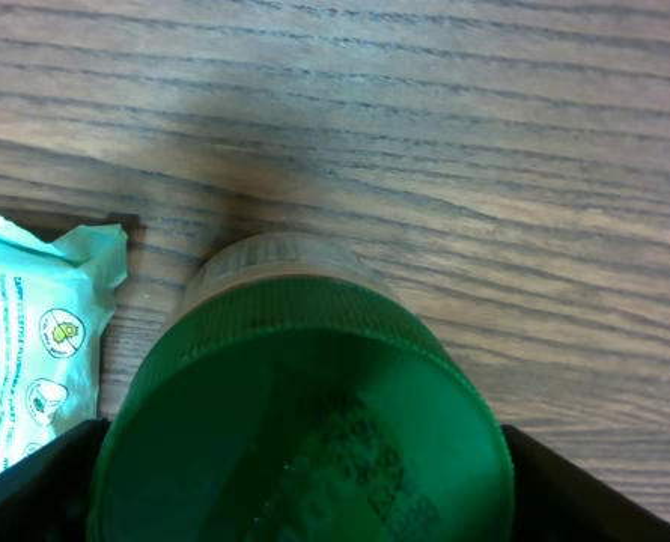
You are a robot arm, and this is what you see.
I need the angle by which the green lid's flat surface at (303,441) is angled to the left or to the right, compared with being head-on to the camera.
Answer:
6 degrees right
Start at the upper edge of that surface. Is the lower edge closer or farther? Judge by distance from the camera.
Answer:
farther
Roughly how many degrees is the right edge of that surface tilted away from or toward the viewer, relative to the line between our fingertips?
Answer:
6 degrees away
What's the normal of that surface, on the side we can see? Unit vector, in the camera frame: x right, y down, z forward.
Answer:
(0.15, 0.13, -0.98)
